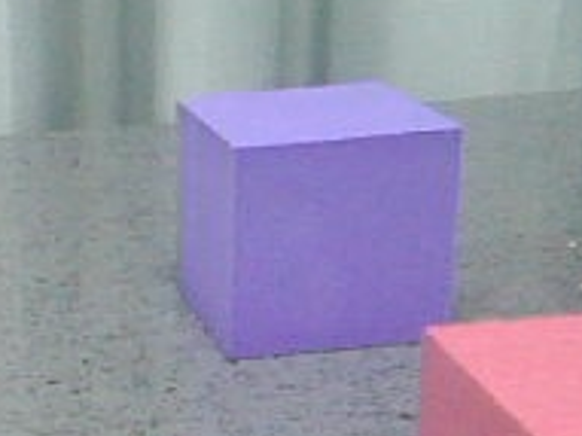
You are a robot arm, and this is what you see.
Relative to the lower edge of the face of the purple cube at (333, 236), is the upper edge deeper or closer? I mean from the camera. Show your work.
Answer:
Normal (right, down, forward): [0.30, 0.30, -0.91]
Result: closer
